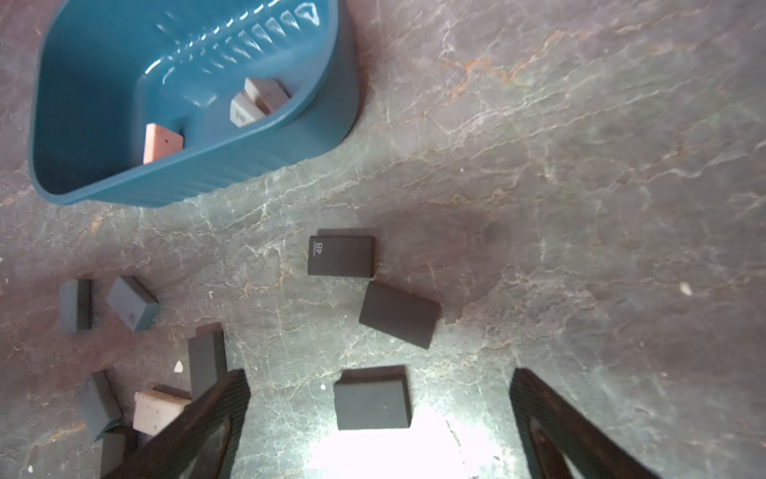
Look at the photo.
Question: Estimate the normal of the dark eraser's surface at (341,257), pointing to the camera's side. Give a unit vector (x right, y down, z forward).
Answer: x=-0.25, y=-0.08, z=-0.96

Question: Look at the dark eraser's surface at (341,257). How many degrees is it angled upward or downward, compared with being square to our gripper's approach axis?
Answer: 32 degrees upward.

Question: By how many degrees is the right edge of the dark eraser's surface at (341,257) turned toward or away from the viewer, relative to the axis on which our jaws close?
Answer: 15 degrees toward the viewer.

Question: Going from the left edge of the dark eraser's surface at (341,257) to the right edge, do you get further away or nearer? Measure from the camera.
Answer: Nearer.

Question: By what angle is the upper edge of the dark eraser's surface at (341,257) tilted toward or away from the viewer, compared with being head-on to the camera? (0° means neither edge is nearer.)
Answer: 2 degrees away from the viewer.

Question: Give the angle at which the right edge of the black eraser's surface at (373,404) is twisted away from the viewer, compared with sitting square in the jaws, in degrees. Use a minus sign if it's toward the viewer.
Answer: -16

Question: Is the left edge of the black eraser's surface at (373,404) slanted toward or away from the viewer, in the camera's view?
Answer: Away from the viewer.

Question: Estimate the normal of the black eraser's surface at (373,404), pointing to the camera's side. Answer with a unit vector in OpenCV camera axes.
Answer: x=-0.26, y=-0.11, z=-0.96

